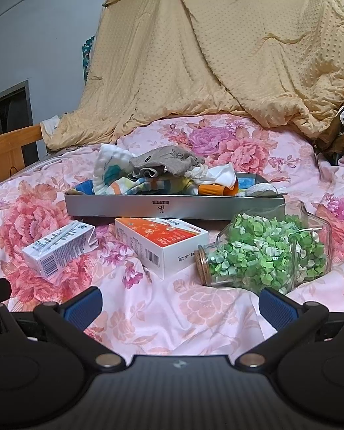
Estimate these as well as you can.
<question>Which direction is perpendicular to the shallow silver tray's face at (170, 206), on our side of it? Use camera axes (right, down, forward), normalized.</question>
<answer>(-0.15, 0.50, -0.86)</answer>
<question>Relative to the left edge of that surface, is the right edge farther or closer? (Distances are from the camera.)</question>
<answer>Closer</answer>
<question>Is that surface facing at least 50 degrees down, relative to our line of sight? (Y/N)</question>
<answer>N</answer>
